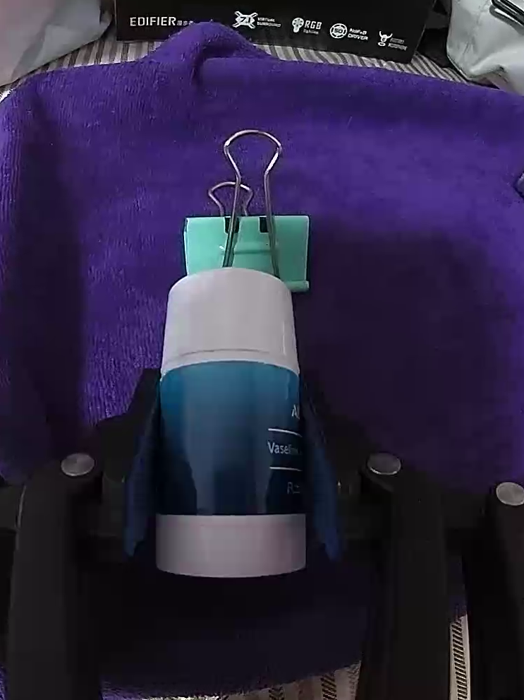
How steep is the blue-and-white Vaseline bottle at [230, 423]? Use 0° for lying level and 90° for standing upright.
5°
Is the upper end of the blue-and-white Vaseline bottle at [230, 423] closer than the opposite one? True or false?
false
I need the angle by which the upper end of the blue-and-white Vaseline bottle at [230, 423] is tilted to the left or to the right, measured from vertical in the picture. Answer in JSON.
{"direction": "left", "degrees": 2}
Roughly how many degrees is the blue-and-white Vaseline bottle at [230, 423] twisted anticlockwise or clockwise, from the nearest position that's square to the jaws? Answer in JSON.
{"direction": "anticlockwise", "degrees": 2}
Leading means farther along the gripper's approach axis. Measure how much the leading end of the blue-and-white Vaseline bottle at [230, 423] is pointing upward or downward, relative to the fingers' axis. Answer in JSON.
{"direction": "up", "degrees": 47}
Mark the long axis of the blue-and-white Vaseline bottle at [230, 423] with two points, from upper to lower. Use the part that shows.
[225, 267] and [235, 577]
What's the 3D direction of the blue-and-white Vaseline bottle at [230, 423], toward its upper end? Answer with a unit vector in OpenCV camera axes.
(-0.06, -0.96, 0.29)
